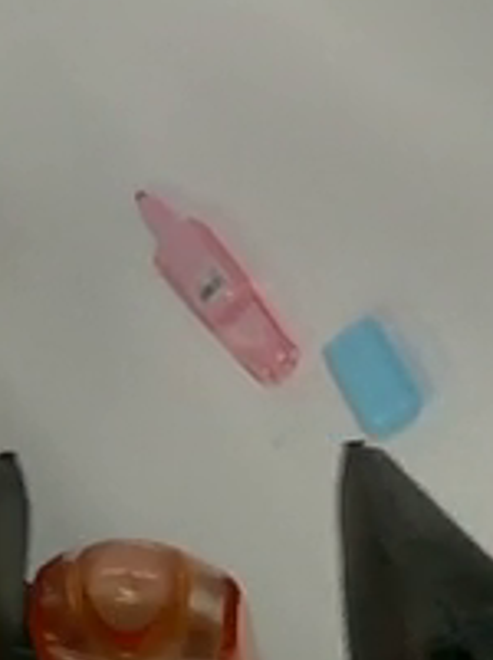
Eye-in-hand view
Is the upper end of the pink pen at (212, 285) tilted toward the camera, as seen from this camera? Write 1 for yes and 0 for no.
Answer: 0
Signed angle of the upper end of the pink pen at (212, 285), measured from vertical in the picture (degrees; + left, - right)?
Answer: 39
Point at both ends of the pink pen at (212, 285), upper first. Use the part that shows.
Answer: (139, 192) and (286, 377)
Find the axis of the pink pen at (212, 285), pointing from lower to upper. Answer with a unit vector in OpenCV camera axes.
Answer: [-0.51, -0.64, 0.57]
